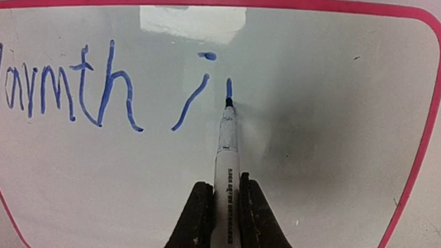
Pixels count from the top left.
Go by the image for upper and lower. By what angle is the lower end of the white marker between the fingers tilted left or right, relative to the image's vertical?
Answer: 1° left
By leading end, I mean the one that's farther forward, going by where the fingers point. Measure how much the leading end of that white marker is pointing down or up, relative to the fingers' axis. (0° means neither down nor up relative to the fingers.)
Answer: 8° down
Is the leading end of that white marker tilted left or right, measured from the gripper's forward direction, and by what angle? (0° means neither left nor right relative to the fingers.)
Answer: 2° right
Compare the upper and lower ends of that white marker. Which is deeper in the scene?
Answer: upper
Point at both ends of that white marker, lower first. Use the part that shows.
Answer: <225, 247> and <229, 97>
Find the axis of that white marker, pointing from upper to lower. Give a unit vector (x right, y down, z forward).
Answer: (-0.04, 0.55, -0.83)
